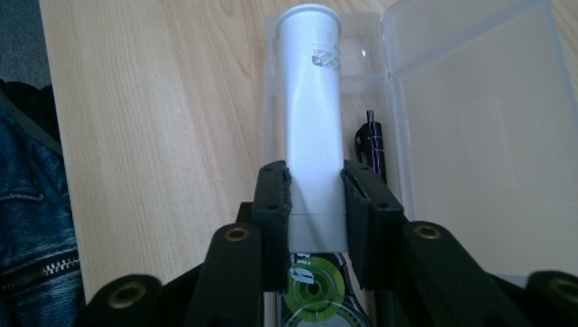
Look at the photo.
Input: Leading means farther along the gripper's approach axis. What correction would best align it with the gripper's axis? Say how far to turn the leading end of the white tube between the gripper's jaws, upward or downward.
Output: turn it 70 deg down
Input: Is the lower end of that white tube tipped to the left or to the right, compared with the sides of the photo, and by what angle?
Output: 3 deg right
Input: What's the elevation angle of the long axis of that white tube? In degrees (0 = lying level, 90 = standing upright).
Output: 11 deg
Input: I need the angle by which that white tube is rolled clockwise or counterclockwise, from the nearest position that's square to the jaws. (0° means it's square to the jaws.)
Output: 4 deg CCW
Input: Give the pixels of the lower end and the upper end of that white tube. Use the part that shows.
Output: 320,252 and 305,5
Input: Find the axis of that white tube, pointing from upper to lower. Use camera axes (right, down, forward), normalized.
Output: (0.06, 1.00, -0.03)
